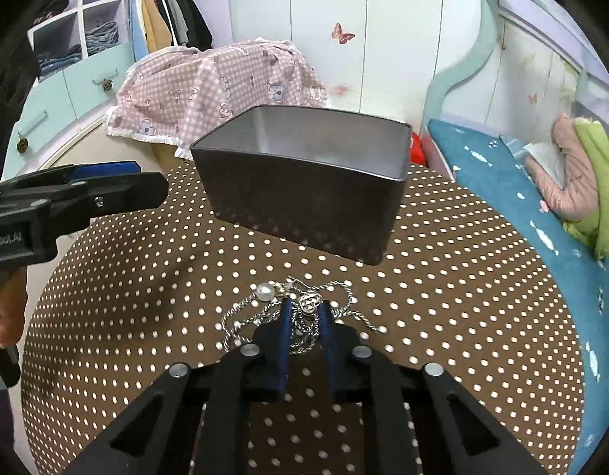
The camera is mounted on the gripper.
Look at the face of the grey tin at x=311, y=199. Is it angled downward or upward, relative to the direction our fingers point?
Down.
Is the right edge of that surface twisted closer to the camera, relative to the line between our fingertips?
Yes.
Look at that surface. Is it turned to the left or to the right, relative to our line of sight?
Left.
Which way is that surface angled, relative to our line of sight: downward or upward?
Down.
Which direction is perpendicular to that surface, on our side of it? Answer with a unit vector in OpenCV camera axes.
x=-0.39, y=0.70, z=-0.60
